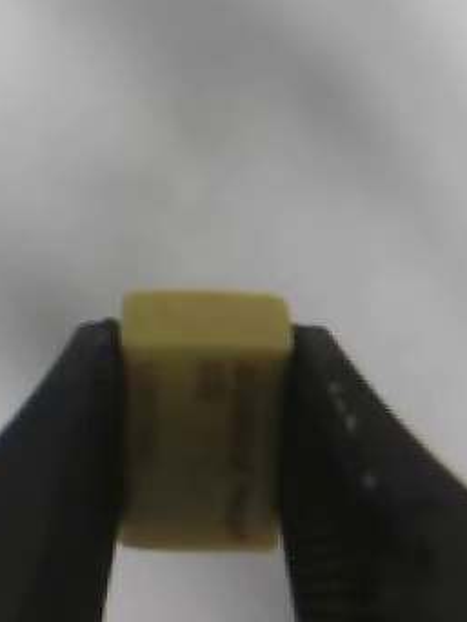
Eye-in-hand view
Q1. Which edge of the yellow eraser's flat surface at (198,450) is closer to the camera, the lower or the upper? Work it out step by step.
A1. Normal (right, down, forward): (0.04, 0.53, -0.85)
Result: upper

